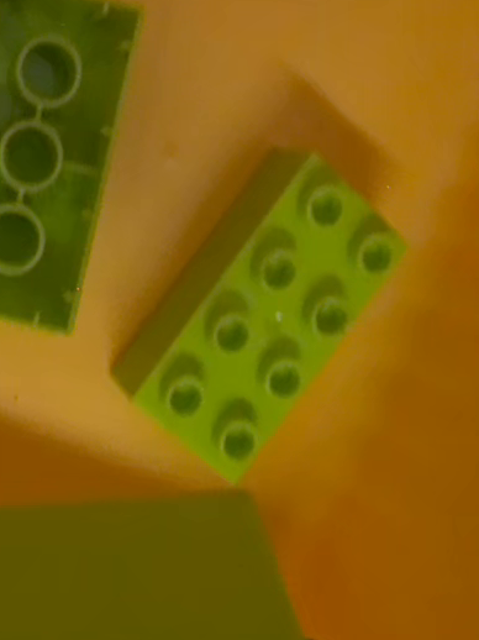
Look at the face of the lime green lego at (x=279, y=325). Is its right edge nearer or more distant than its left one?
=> more distant
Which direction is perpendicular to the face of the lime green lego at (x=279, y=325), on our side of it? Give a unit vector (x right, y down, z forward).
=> [0.37, 0.25, -0.90]
